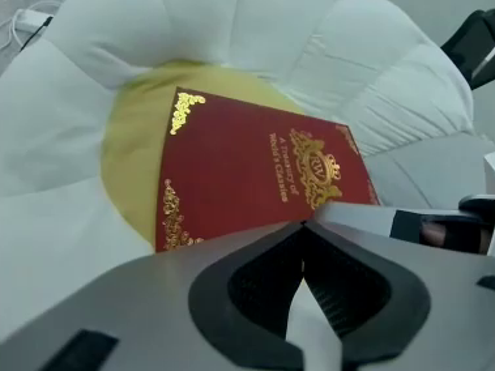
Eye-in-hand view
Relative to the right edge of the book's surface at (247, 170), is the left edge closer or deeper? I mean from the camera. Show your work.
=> Normal (right, down, forward): (0.33, -0.29, -0.90)
Result: closer
